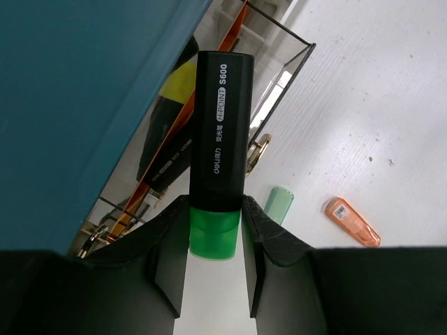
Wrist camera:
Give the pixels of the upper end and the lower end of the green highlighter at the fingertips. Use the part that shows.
x=225, y=52 and x=212, y=259
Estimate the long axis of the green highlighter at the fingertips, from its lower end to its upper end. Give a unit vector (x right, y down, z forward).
x=0.07, y=-0.94, z=-0.34
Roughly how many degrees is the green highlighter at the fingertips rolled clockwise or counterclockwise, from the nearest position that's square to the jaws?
clockwise by 5°
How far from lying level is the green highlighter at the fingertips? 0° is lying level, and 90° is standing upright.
12°
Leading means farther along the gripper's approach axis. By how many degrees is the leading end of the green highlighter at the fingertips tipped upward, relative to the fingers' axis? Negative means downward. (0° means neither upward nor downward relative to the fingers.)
59
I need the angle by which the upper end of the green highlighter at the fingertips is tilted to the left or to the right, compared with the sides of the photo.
to the right by 4°
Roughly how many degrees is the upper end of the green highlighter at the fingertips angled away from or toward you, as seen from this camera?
toward me by 20°
